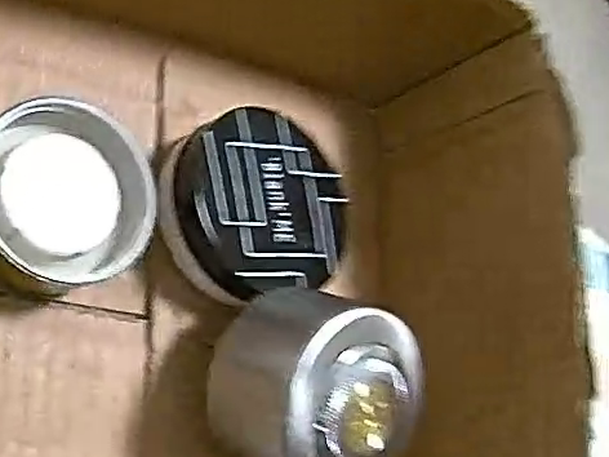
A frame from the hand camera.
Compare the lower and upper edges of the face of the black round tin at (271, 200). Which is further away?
The upper edge.
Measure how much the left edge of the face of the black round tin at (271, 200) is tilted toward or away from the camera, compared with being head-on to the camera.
Toward the camera by 38 degrees.
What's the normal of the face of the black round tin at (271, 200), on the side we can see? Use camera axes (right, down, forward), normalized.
(0.63, -0.24, -0.74)
